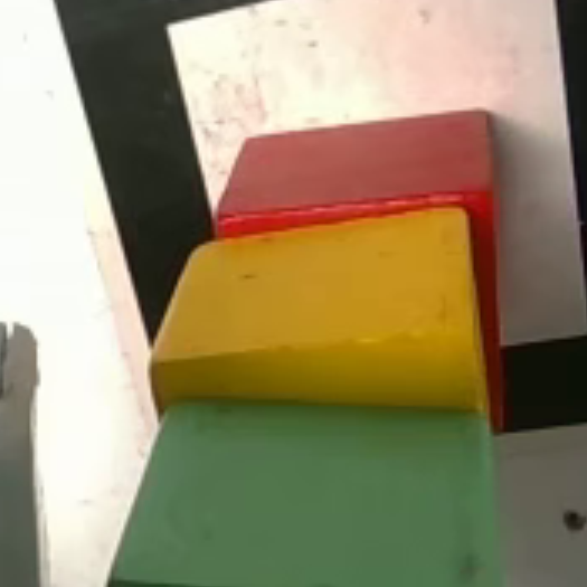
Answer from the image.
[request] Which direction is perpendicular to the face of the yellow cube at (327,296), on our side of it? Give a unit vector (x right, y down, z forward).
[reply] (-0.13, -0.88, -0.45)
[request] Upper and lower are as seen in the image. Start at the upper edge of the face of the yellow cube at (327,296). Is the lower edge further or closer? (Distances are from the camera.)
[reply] closer
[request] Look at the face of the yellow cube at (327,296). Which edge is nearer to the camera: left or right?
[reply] the right edge
